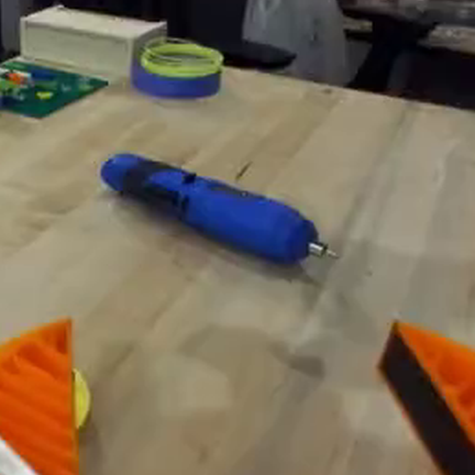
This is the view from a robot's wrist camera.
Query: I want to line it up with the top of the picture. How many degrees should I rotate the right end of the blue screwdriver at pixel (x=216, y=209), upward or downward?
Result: turn it 22 degrees up
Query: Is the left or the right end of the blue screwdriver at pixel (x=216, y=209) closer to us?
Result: right
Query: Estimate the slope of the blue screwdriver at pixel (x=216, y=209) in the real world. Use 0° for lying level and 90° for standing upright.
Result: 0 degrees
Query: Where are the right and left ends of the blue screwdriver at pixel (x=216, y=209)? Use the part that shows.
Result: (x=335, y=258) and (x=103, y=162)
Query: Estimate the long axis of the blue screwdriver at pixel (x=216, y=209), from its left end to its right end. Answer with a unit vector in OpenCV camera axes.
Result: x=0.83, y=0.37, z=-0.42
